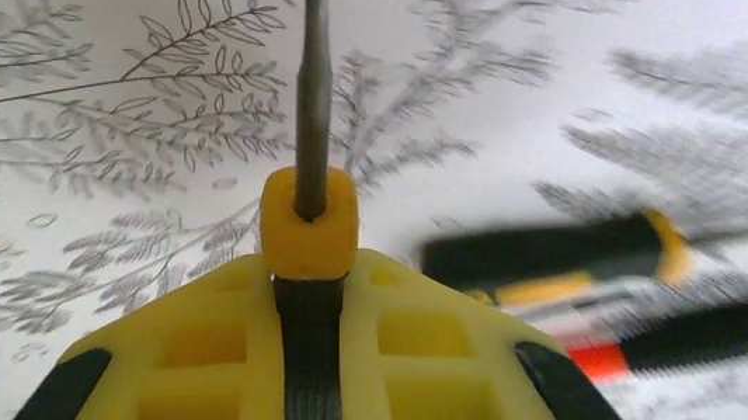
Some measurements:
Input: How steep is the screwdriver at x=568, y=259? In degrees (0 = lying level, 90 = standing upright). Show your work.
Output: Ends: left x=422, y=276; right x=747, y=239
Axis, right to left (right, down, forward): x=-0.99, y=0.13, z=-0.03
Up: x=0.10, y=0.78, z=-0.61
Result: 1 deg
